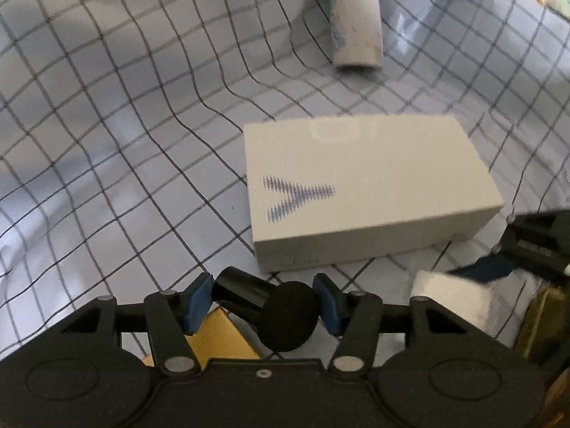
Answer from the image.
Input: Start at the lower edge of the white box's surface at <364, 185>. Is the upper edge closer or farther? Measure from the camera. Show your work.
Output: Normal (right, down, forward): [-0.01, -0.51, -0.86]
Result: farther
